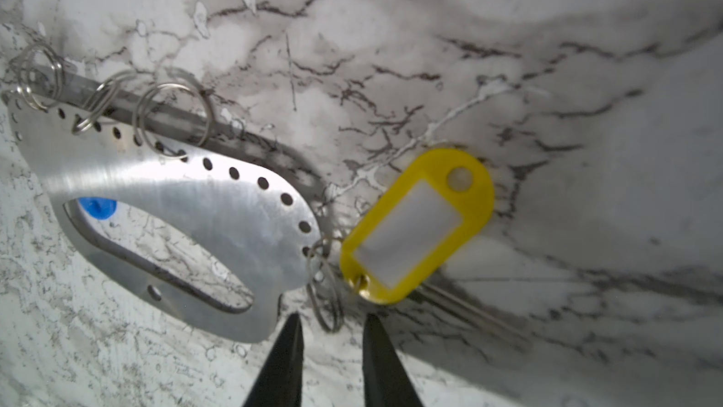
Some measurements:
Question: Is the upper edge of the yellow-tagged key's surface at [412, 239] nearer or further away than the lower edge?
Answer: Nearer

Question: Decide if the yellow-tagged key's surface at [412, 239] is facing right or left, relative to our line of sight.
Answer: Left

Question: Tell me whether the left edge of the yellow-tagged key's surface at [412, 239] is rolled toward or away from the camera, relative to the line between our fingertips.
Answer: Away

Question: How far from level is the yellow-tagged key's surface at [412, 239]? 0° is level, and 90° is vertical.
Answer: 3°

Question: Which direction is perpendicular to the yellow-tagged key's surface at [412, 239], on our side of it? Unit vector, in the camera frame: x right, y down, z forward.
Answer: [-0.28, 0.33, -0.90]

